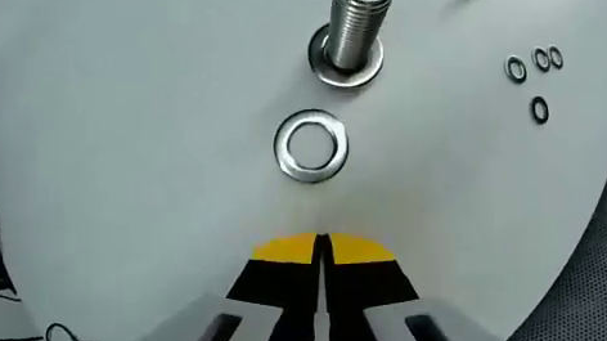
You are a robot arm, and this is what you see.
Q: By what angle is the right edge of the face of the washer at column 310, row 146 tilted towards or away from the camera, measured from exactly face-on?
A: 1 degree towards the camera.
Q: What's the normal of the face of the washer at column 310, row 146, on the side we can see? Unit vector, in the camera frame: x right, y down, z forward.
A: (-0.04, -0.02, -1.00)
